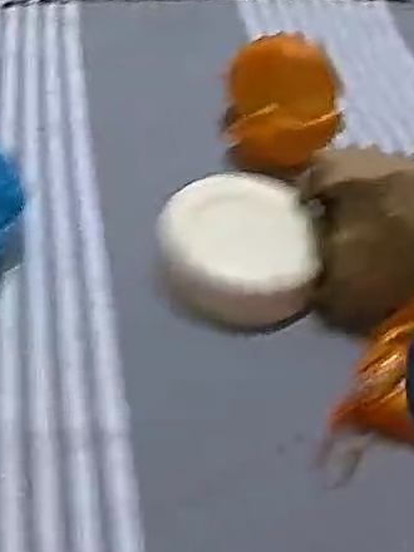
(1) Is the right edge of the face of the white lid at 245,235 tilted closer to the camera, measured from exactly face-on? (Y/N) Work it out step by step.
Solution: Normal (right, down, forward): (0.15, -0.65, -0.74)
Result: N
